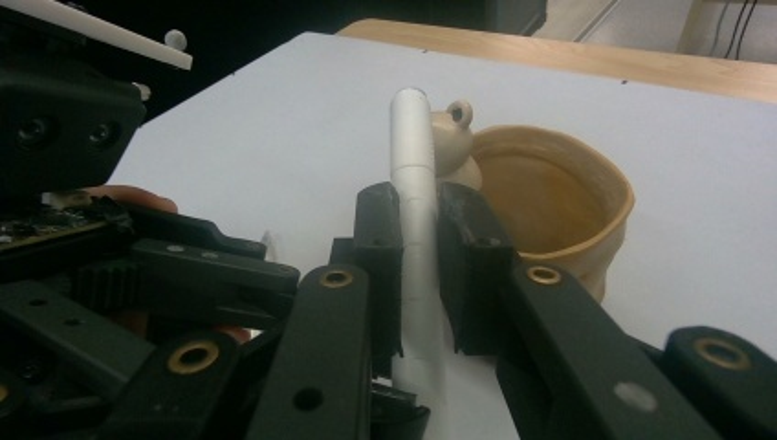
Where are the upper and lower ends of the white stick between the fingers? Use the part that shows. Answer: 412,88 and 424,439
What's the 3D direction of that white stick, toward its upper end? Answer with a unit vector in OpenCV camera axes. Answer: (0.00, -0.89, 0.45)
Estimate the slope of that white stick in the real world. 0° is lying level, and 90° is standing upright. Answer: 18 deg.
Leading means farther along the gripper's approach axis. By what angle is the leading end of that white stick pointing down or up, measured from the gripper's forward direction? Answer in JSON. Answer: {"direction": "up", "degrees": 45}
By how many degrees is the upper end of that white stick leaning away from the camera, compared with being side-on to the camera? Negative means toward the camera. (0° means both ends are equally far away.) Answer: 25
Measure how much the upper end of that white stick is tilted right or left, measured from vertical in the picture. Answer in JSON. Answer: {"direction": "left", "degrees": 2}
